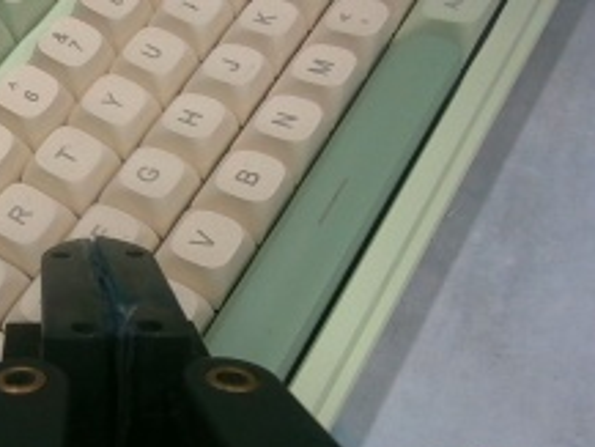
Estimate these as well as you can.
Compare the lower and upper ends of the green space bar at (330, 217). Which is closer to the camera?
the lower end

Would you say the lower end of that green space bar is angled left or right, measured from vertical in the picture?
left

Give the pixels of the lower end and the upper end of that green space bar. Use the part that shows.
(239, 368) and (441, 34)

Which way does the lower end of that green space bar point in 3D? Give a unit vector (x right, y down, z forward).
[-0.40, 0.70, -0.59]

